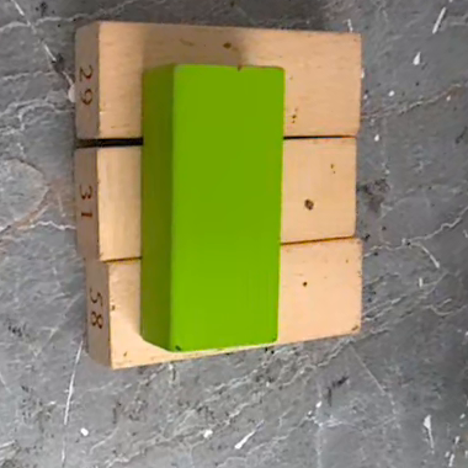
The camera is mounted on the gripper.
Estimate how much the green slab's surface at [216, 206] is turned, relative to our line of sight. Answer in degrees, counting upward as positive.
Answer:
-3
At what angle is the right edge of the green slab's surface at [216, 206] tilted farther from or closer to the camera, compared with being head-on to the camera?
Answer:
Farther by 32°
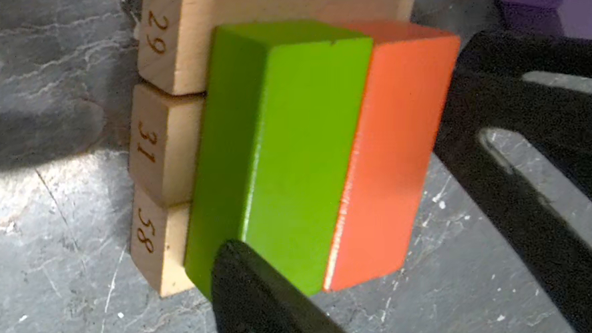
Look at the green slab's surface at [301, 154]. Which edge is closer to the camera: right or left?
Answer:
Left
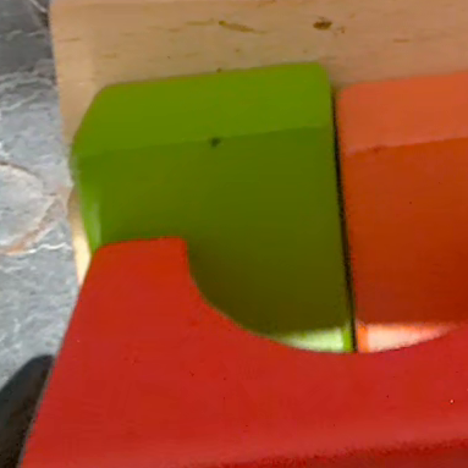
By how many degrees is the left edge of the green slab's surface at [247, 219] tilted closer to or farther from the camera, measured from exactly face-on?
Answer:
Farther by 3°
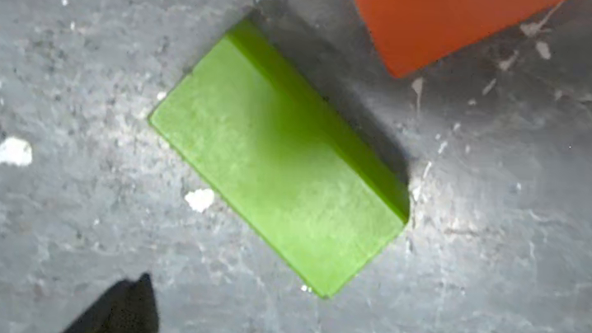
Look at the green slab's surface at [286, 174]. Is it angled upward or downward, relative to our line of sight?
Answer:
Down
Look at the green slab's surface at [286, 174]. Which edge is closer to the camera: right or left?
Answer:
Right
